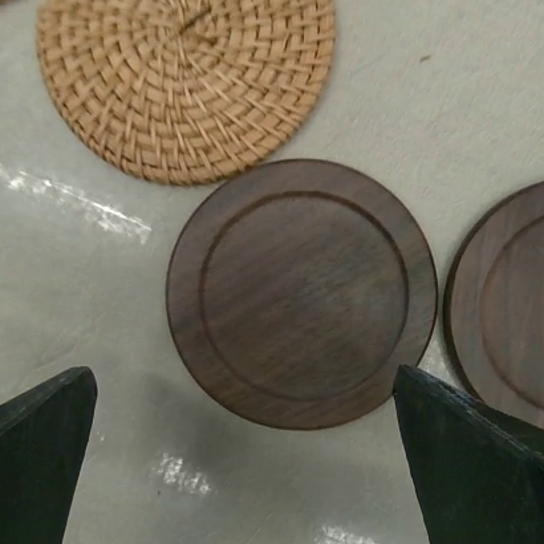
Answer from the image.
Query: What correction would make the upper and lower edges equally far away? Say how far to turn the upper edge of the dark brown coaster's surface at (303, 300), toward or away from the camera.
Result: 0 degrees
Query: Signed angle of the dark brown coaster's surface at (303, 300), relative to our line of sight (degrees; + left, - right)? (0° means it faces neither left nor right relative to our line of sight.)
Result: -5
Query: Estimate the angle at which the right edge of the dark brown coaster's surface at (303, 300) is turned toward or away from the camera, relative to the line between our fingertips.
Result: toward by 1 degree
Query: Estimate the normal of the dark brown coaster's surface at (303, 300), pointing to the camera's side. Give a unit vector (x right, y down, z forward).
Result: x=0.02, y=-0.05, z=-1.00
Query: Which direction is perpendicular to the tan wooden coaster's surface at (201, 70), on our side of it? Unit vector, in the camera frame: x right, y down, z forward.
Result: x=0.02, y=-0.04, z=-1.00
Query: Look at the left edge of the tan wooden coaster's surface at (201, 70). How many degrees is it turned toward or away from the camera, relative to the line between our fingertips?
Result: away by 1 degree
